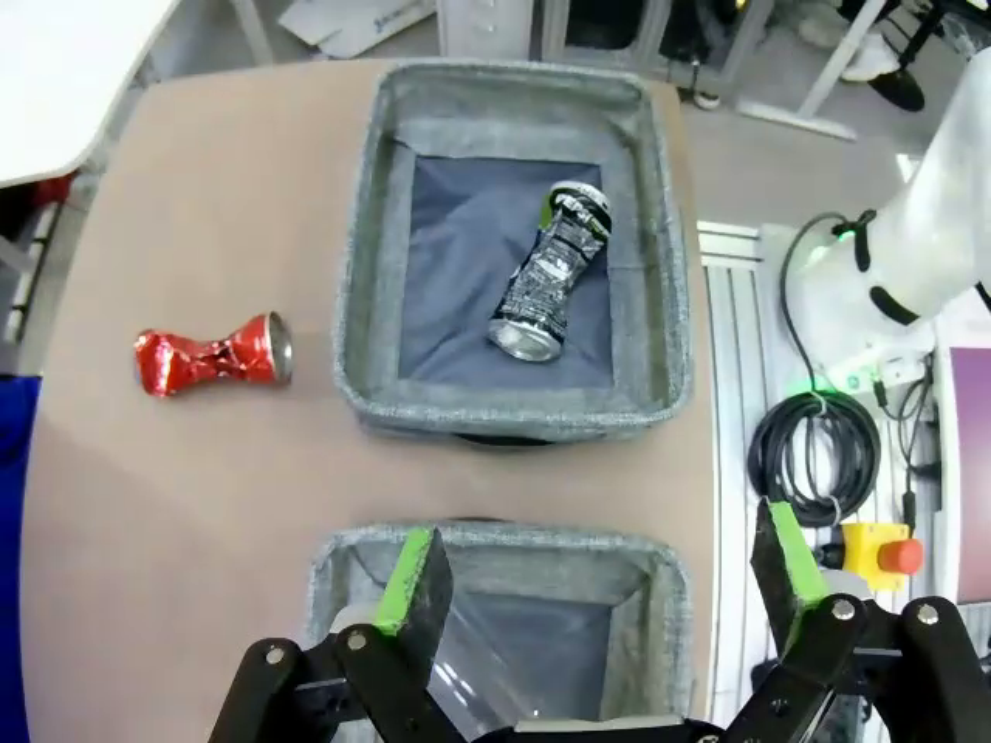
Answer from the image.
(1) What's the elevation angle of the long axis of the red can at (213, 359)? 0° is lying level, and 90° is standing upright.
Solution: 1 degree
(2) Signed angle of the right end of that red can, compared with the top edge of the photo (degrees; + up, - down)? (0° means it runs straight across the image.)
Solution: 7
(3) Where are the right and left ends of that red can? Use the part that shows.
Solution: (292, 349) and (135, 369)
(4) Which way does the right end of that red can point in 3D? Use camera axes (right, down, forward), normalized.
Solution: (0.99, -0.10, 0.03)
